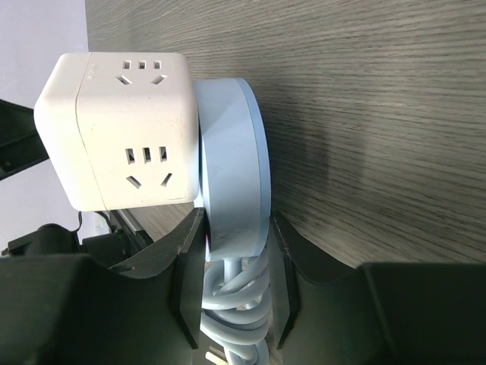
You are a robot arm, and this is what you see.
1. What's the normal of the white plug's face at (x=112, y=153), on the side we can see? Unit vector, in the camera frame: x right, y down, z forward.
(0.18, 0.64, -0.75)
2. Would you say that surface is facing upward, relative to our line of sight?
No.
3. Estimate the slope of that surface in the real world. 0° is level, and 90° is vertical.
69 degrees.
